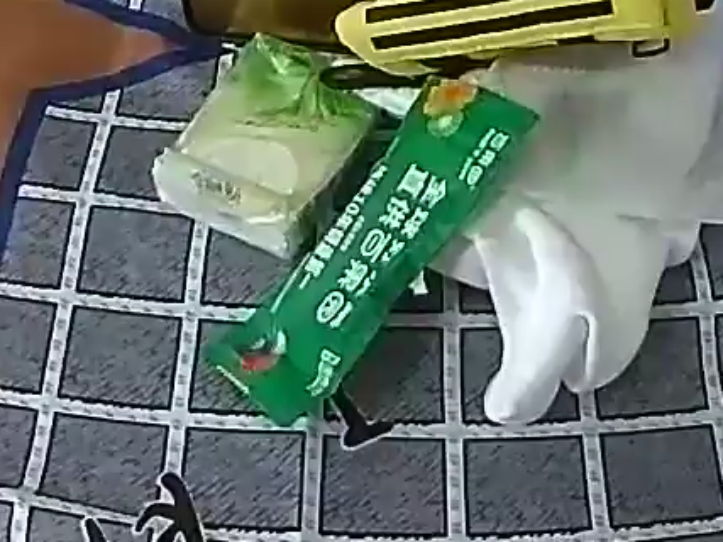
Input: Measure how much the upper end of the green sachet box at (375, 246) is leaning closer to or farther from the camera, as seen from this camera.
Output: 1° closer
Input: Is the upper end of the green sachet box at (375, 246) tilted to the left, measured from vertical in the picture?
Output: no
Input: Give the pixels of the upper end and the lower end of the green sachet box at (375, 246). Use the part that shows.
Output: (499, 86) and (247, 401)
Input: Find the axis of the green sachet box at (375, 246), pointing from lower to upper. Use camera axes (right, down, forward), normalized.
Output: (0.61, -0.79, -0.05)
